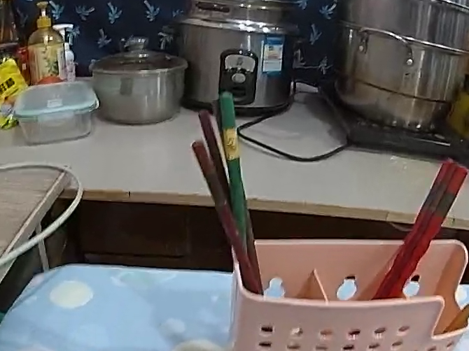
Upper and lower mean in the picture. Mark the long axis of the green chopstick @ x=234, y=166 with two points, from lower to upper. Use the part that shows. x=244, y=241 and x=222, y=92
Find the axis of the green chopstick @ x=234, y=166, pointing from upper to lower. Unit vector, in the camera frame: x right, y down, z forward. [0.13, 0.98, 0.17]
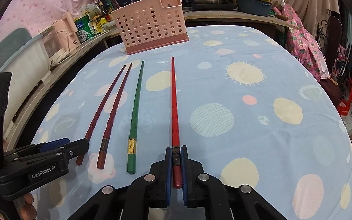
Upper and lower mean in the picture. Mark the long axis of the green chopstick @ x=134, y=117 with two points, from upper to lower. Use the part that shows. x=143, y=60 and x=131, y=174
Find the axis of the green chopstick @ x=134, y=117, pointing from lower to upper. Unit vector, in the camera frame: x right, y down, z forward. [-0.13, -0.69, 0.71]
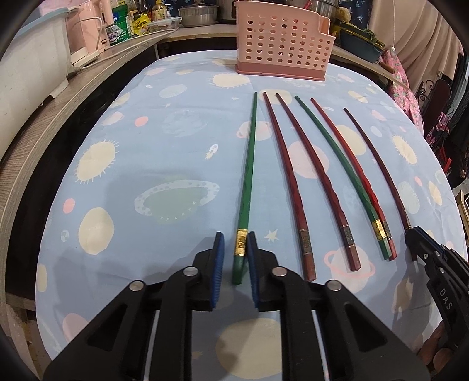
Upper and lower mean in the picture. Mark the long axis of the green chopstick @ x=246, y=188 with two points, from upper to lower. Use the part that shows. x=255, y=92 and x=236, y=285
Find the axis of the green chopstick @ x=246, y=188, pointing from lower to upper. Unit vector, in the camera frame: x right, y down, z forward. [0.12, -0.85, 0.51]
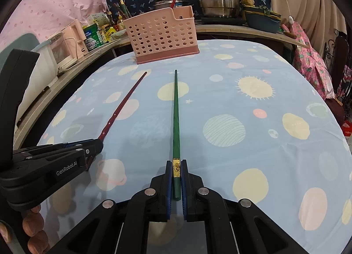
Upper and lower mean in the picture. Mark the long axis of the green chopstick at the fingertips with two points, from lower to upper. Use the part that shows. x=176, y=200 and x=175, y=70
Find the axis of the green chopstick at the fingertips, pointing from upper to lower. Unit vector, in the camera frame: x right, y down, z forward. [0.00, 0.73, -0.68]
